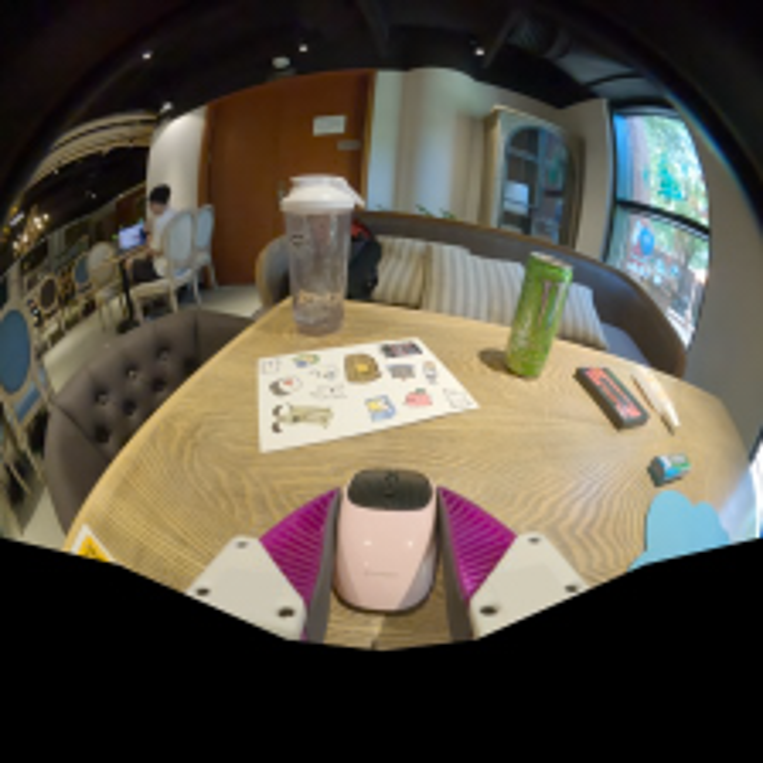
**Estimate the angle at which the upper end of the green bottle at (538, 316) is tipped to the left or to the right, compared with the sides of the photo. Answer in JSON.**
{"direction": "right", "degrees": 15}

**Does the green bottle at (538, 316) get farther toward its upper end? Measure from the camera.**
nope

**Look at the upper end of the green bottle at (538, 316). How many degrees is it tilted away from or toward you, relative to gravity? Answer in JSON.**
{"direction": "away", "degrees": 1}

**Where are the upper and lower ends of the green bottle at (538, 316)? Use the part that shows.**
(552, 257) and (520, 375)

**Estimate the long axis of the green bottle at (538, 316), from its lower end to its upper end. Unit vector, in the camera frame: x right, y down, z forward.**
[0.07, -0.83, -0.56]

